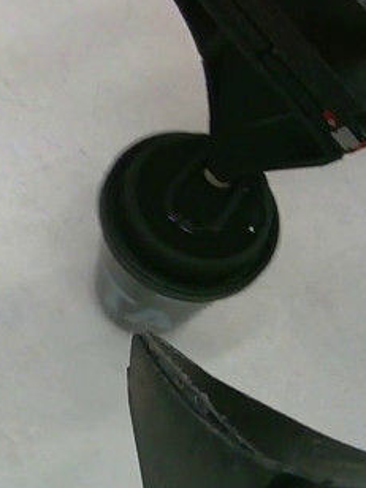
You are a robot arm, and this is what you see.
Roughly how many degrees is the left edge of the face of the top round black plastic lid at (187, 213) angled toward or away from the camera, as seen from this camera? toward the camera by 19°
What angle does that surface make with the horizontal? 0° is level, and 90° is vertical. 6°
